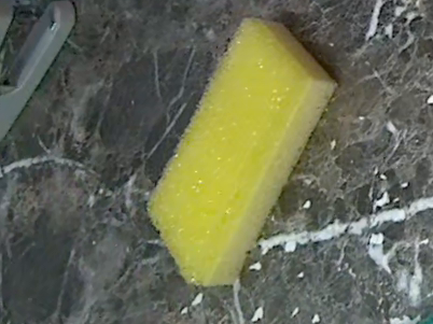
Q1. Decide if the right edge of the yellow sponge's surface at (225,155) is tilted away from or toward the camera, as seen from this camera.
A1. Toward the camera.

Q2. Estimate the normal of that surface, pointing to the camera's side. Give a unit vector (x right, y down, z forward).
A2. x=-0.87, y=-0.09, z=-0.49

